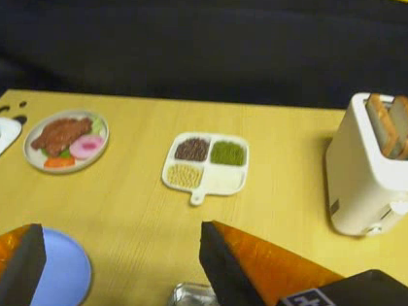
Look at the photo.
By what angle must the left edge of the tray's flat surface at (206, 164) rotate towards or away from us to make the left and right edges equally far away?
0°.
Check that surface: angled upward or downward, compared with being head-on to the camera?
Up.
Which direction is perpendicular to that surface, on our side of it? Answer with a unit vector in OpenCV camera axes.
[-0.01, -0.71, -0.70]
